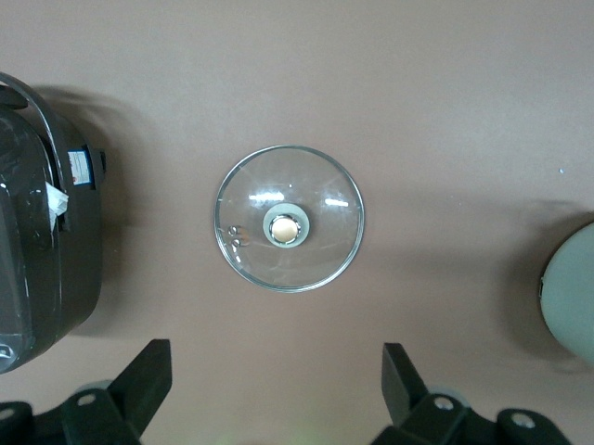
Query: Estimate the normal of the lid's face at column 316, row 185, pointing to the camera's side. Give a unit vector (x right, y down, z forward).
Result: x=-0.04, y=0.19, z=-0.98
